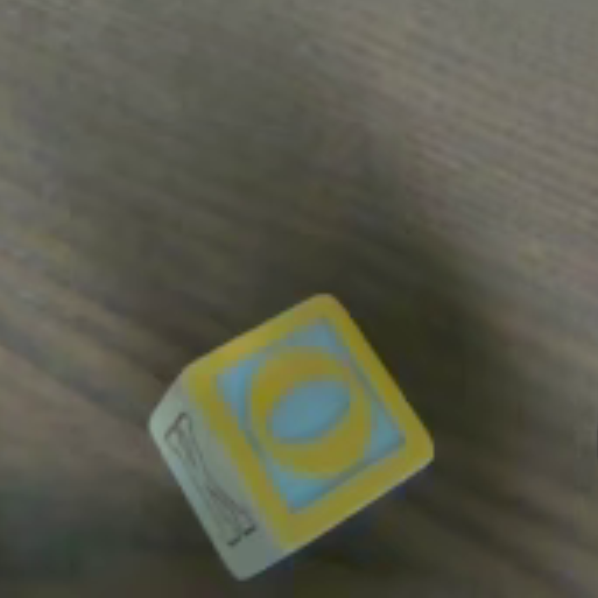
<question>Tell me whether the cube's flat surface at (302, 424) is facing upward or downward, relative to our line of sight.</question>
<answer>up</answer>
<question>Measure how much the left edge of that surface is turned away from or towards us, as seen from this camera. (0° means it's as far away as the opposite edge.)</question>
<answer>17 deg towards</answer>
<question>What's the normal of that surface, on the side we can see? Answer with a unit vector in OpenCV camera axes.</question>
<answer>[0.28, -0.29, -0.91]</answer>
